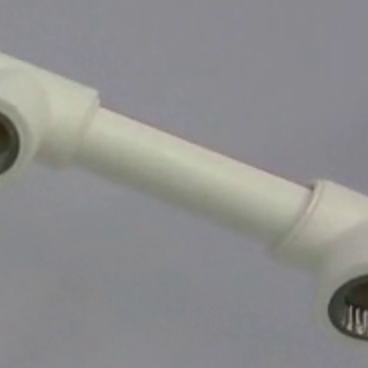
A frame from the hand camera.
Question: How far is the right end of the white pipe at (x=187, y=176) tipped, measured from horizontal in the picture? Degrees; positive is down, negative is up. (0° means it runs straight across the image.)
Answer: 20

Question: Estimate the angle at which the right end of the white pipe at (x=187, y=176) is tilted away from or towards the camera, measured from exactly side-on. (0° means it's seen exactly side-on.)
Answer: 6° away

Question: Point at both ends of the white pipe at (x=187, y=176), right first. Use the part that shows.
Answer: (x=301, y=217) and (x=82, y=137)

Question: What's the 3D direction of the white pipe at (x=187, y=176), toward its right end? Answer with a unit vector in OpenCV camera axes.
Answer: (0.91, 0.40, 0.11)

